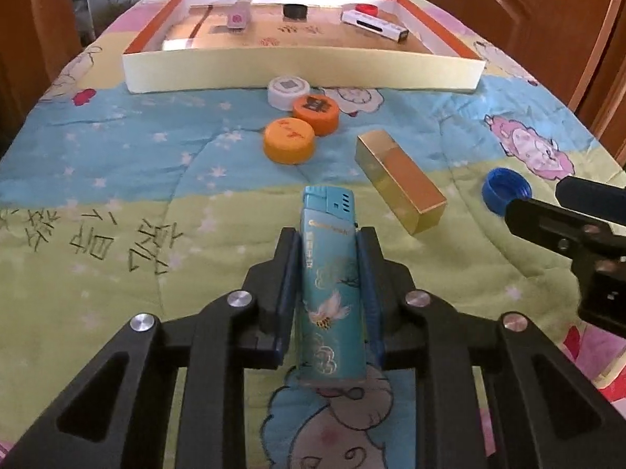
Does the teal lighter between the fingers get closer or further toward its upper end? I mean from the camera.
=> further
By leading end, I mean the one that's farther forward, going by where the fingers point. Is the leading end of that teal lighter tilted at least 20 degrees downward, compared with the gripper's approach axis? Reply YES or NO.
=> NO
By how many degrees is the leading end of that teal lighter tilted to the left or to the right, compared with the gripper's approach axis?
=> 1 degree to the left
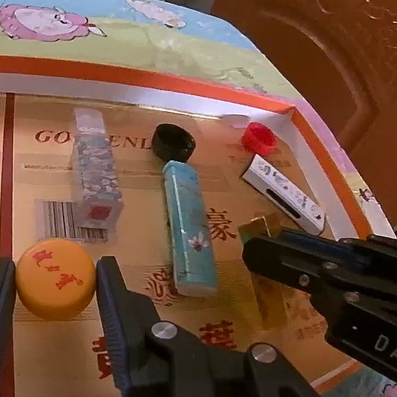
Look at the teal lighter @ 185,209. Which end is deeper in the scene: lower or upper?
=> the upper end
